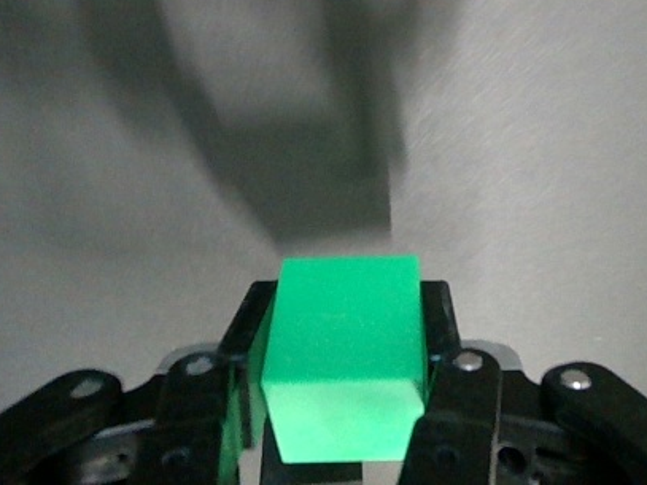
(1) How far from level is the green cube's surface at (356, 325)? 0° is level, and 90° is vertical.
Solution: 88°.
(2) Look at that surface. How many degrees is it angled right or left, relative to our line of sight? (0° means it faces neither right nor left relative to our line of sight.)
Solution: 5° left.
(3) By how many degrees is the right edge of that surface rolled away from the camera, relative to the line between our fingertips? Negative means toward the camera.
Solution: -1
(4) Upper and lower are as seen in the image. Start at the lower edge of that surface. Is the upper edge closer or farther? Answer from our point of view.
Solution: Farther.
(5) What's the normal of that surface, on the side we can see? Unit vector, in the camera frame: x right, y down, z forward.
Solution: [-0.10, -0.69, -0.71]
